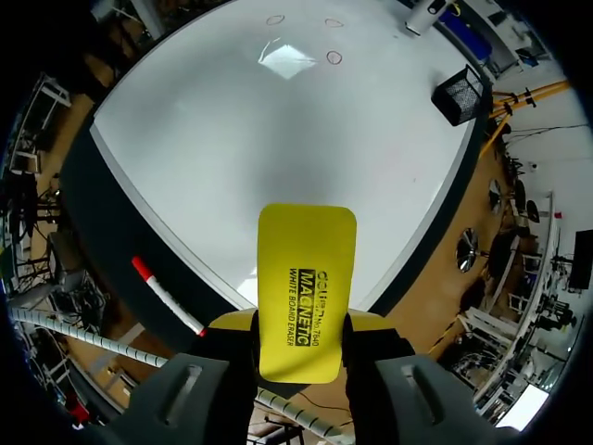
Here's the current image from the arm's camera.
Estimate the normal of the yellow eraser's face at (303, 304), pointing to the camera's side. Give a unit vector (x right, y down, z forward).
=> (0.01, -0.06, -1.00)
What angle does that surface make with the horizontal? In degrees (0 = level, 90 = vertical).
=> 8°
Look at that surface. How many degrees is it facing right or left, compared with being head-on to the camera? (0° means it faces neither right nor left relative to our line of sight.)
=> right by 3°
